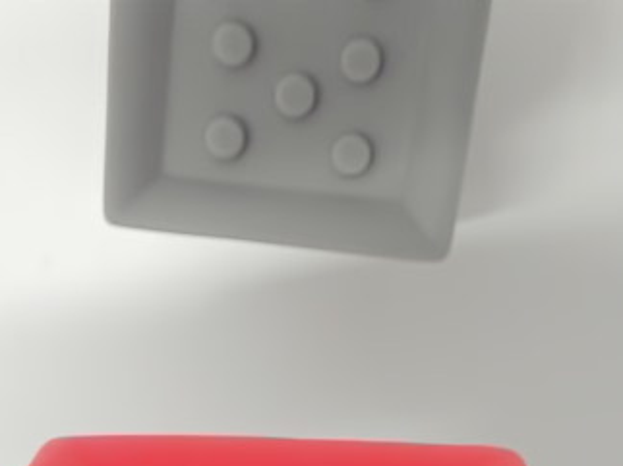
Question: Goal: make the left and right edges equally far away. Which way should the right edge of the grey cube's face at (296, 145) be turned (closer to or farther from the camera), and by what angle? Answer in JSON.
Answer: {"turn": "closer", "degrees": 1}

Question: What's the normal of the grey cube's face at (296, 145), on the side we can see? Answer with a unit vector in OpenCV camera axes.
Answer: (0.04, 0.11, -0.99)

